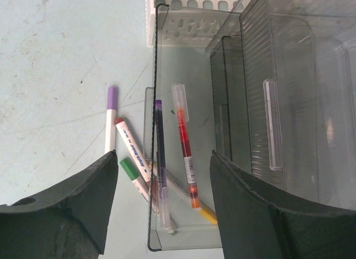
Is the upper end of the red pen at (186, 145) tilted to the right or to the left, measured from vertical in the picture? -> left
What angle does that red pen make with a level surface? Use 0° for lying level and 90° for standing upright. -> 1 degree
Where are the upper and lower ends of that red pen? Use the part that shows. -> (176, 84) and (195, 210)
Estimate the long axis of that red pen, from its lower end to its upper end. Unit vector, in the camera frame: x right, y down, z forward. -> x=-0.15, y=-0.99, z=0.07
